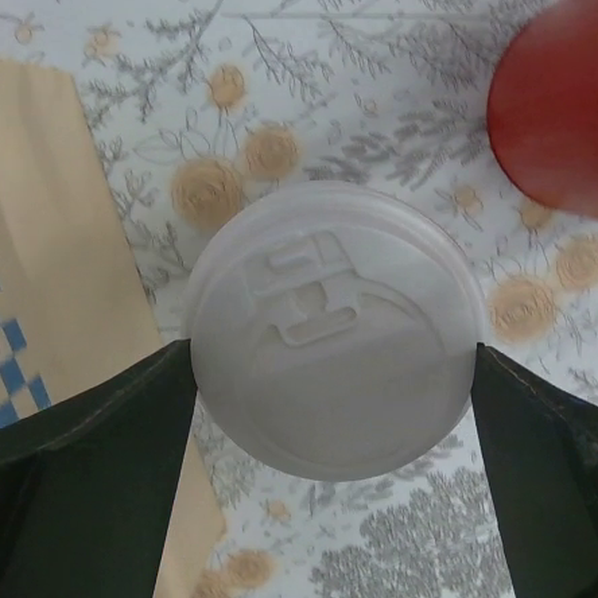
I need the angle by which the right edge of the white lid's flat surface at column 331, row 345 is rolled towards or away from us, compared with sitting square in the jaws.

0°.

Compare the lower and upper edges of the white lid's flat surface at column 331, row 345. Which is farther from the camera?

Lower.

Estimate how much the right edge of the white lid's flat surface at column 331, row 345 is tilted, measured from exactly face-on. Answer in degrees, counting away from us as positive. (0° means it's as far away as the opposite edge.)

-1

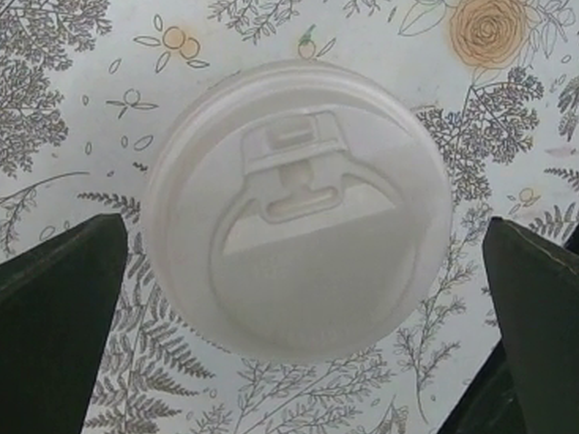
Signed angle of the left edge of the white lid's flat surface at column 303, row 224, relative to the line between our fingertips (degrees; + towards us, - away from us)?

12

